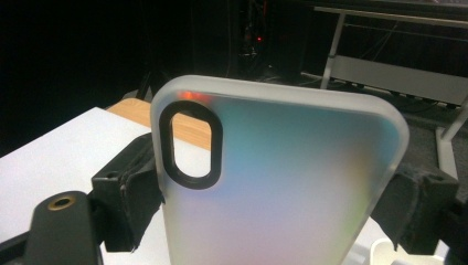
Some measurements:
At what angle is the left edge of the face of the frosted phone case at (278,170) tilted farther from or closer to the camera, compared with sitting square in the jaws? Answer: farther by 6 deg
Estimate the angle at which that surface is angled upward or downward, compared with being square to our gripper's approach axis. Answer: down by 11 deg
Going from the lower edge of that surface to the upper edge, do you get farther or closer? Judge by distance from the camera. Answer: closer
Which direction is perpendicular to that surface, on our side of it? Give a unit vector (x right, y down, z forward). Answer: x=-0.09, y=0.48, z=-0.87
